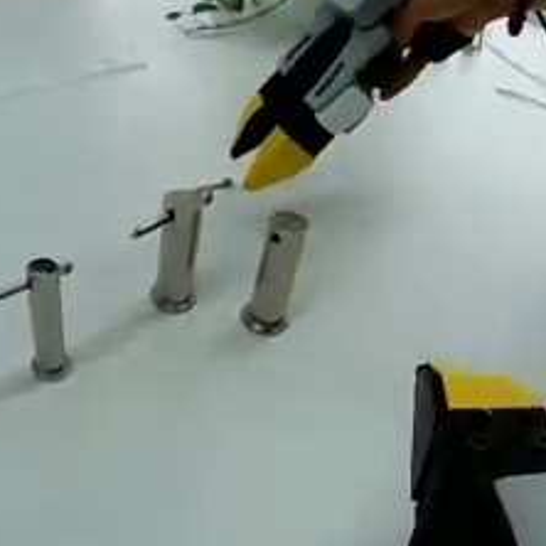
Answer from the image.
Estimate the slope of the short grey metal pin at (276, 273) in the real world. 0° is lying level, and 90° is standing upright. 88°.
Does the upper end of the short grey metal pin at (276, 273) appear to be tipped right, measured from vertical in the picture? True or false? True.
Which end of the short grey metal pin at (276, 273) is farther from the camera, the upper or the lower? The lower end.
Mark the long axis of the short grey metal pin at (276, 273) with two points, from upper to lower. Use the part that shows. (290, 212) and (261, 334)
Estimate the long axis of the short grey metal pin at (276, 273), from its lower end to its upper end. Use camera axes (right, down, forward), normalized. [0.17, -0.76, -0.63]
